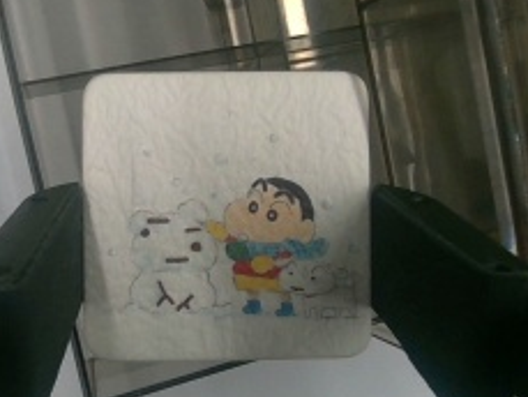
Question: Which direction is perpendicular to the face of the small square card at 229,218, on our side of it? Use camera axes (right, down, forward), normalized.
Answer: (0.12, 0.03, -0.99)

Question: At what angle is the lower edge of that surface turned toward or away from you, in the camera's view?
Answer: 4 degrees away from me

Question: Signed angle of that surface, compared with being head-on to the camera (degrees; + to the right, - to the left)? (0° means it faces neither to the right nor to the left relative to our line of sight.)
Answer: 3

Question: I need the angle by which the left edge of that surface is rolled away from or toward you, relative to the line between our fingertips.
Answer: 4 degrees away from me

